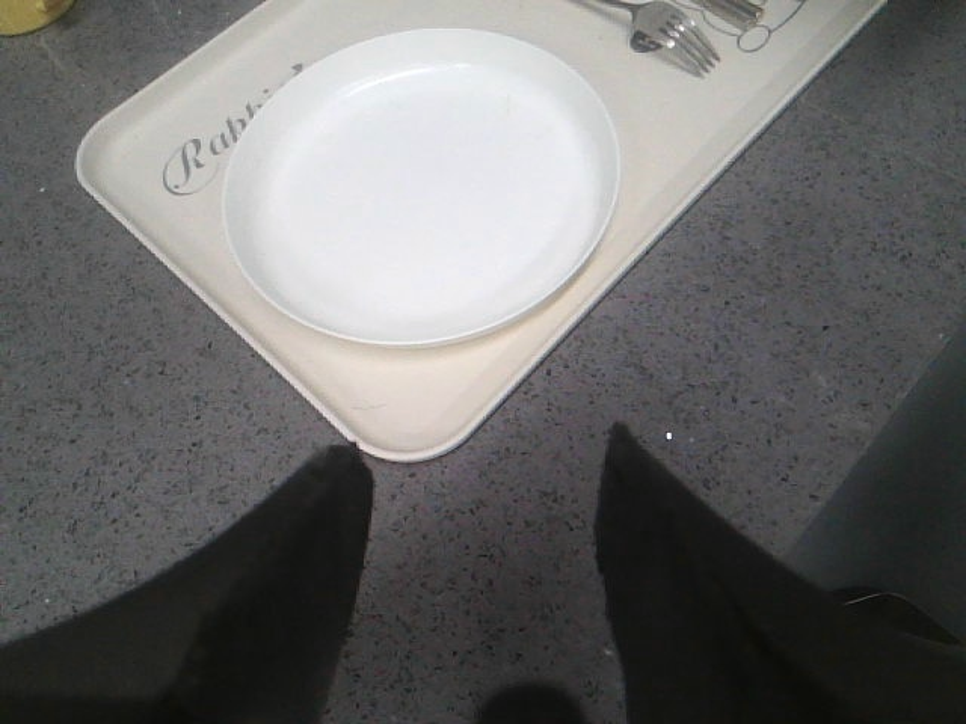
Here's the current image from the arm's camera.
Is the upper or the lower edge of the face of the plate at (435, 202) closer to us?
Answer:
Lower.
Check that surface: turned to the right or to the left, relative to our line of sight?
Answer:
Left.
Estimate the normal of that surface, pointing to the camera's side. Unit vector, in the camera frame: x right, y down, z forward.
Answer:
[-0.09, -0.43, -0.90]
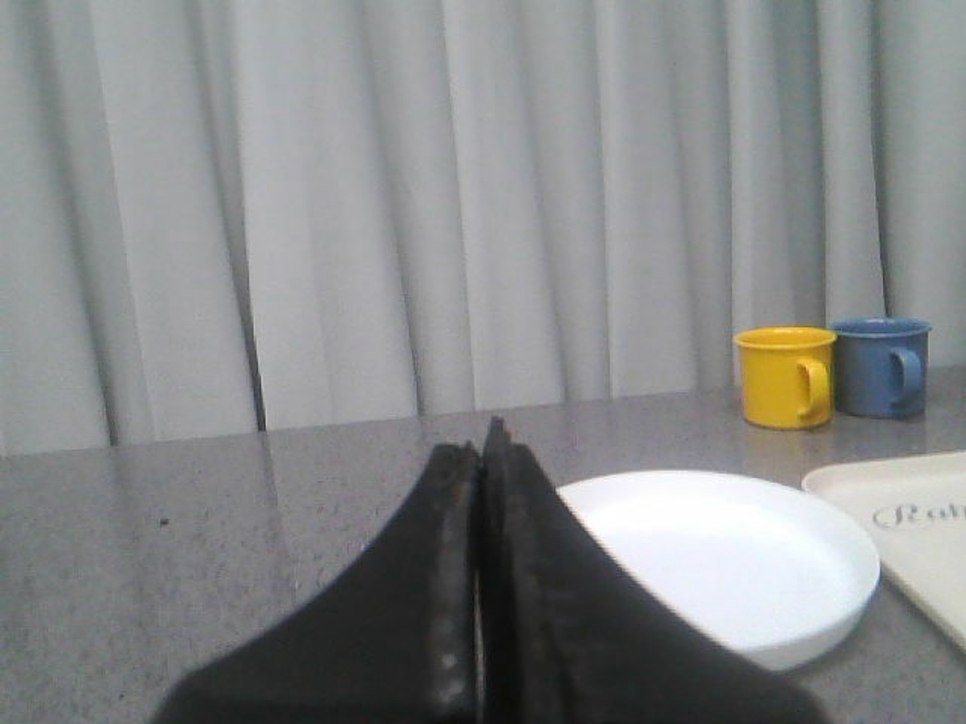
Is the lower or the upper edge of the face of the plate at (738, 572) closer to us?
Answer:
Lower.
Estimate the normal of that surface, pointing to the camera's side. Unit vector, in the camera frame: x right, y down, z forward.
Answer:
[-0.11, -0.97, -0.21]
